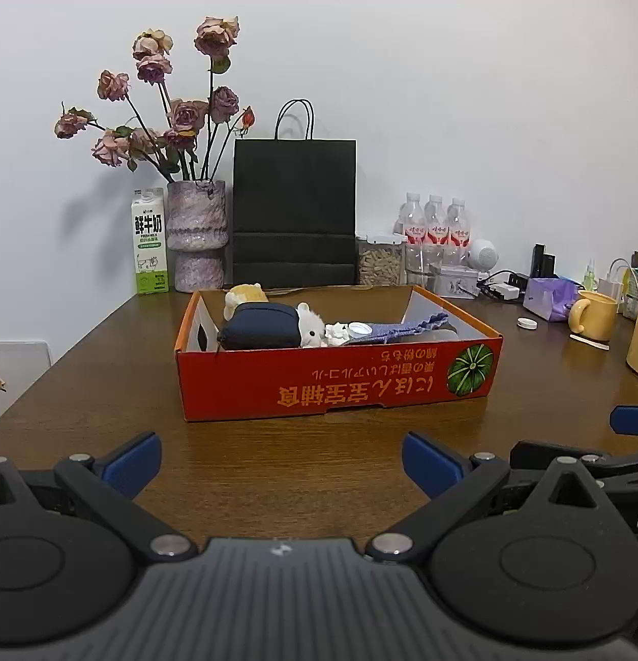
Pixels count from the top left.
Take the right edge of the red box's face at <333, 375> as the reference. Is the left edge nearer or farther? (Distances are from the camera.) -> nearer
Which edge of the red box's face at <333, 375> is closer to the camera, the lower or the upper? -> upper
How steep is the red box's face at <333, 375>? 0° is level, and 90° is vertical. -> 88°
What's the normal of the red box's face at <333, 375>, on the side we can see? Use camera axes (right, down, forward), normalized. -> x=0.20, y=0.39, z=-0.90
